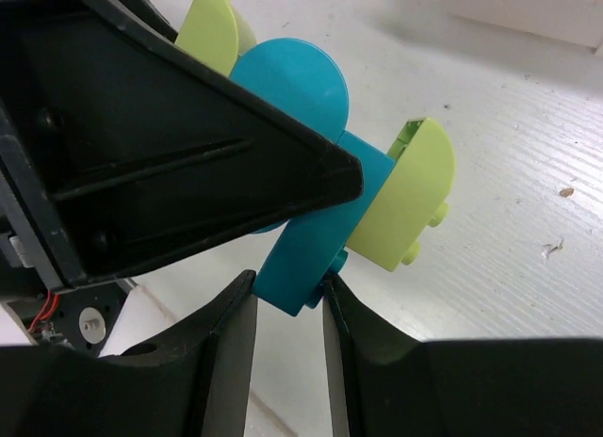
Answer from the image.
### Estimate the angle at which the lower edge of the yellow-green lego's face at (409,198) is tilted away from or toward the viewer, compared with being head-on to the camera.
10° away

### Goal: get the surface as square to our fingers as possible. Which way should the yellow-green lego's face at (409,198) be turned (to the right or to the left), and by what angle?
turn it 2° right

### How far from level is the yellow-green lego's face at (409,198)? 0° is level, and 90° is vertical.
24°

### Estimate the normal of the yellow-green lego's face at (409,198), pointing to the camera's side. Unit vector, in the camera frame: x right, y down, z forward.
x=-0.04, y=0.22, z=-0.98

